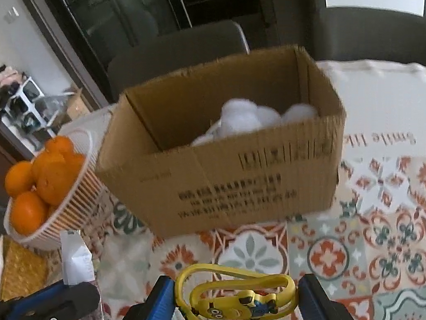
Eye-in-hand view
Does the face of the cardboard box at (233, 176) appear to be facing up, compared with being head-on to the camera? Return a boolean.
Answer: False
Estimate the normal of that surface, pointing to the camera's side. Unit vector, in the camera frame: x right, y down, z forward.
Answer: (0.02, 0.74, -0.67)
